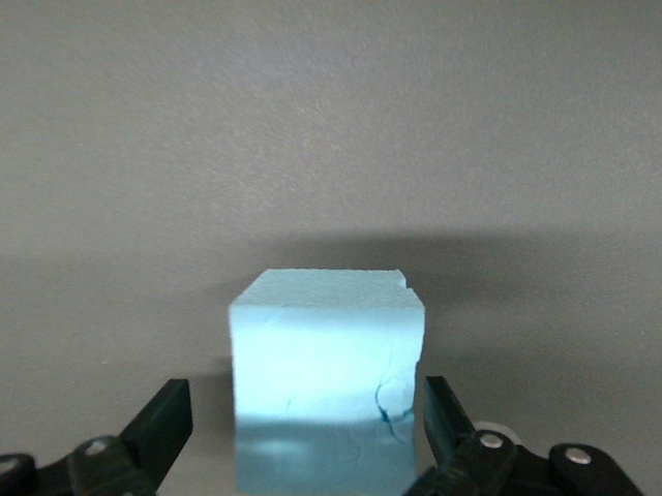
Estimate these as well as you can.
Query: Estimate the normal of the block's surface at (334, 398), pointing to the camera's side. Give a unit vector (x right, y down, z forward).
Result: (-0.04, 0.09, -1.00)
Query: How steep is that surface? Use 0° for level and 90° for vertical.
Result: 1 degree
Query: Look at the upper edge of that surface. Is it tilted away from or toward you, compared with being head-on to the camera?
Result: Toward me
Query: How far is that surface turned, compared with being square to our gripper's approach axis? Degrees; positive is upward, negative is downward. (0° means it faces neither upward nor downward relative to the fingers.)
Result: -1
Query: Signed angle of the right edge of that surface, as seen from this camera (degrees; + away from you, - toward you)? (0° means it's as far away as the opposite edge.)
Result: -2
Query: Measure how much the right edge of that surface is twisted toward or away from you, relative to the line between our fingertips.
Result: Toward me by 1 degree
